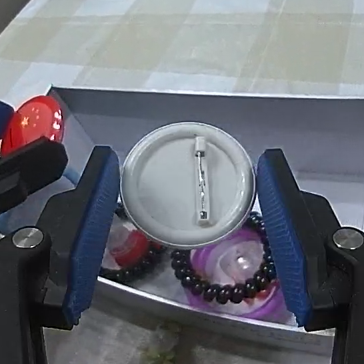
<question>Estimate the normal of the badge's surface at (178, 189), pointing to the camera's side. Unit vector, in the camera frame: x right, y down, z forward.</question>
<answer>[0.07, -0.31, -0.95]</answer>
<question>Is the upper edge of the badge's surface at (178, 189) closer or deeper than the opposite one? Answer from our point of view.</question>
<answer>deeper</answer>
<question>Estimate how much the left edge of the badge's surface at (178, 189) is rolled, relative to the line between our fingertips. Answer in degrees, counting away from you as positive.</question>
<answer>-5</answer>
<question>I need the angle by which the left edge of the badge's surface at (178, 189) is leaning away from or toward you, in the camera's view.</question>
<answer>toward by 3 degrees</answer>
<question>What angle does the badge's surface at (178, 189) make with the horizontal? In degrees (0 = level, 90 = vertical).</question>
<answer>27 degrees</answer>
